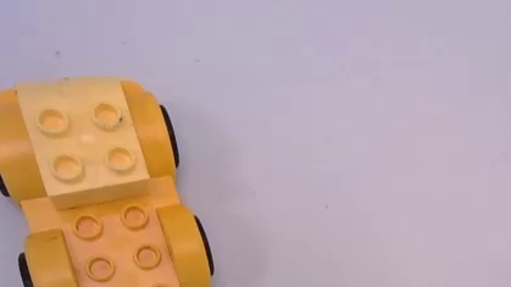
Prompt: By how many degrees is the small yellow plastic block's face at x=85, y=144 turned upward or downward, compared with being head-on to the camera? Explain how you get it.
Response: Normal (right, down, forward): (0.24, -0.36, -0.90)
Result: Up by 21°

